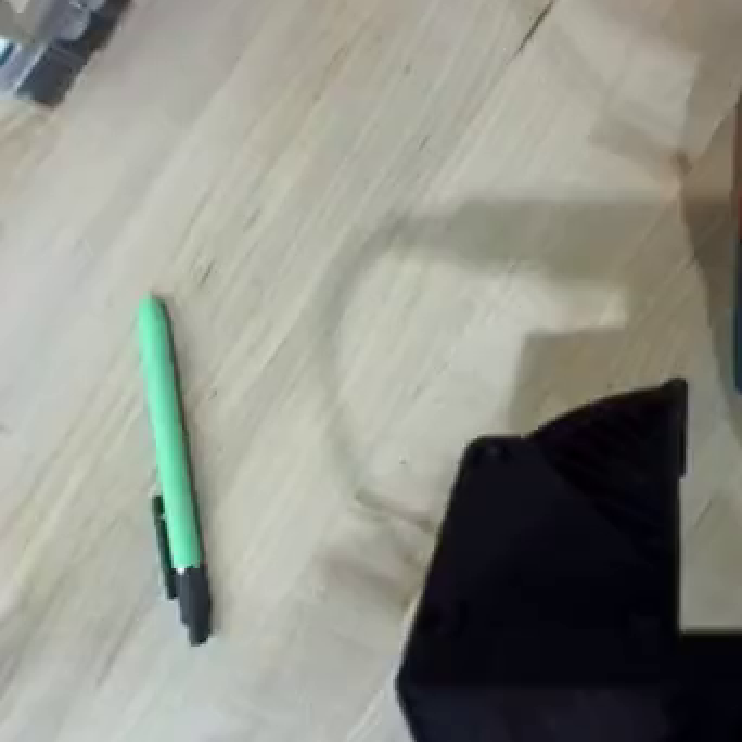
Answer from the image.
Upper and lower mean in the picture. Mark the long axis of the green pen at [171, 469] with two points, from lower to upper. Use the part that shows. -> [192, 645] and [151, 296]
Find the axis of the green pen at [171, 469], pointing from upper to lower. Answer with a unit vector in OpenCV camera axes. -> (0.10, 0.99, 0.02)
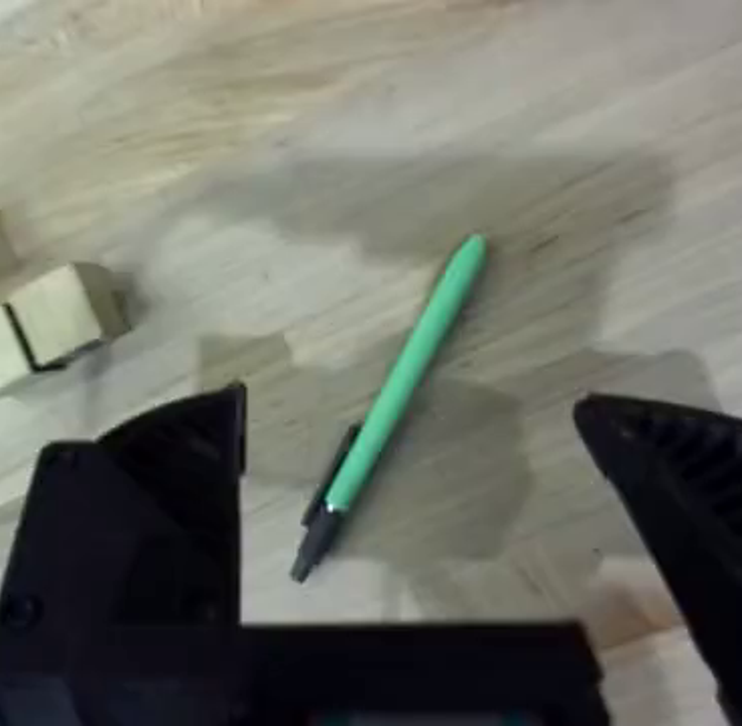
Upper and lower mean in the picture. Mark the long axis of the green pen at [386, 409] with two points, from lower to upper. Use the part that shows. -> [292, 577] and [482, 237]
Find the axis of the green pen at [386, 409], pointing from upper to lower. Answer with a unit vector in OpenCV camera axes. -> (-0.48, 0.88, 0.04)
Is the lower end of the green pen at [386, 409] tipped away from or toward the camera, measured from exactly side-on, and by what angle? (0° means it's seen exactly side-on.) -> 6 degrees away
